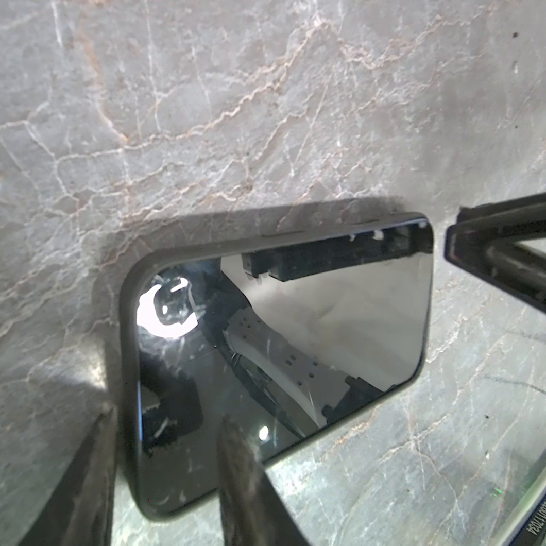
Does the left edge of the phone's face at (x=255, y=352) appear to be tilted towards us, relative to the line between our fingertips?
yes

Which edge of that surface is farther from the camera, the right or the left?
the right edge

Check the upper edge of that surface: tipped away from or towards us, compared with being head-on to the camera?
towards us

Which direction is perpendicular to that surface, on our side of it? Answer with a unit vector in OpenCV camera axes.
[0.71, 0.16, -0.69]

